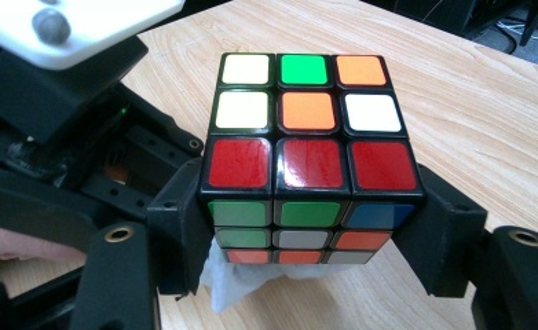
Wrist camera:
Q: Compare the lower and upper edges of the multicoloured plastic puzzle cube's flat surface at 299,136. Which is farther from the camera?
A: the upper edge
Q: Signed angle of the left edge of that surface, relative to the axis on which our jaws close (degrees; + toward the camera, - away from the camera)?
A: 0
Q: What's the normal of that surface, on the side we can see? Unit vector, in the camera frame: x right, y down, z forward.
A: [0.01, -0.52, -0.86]
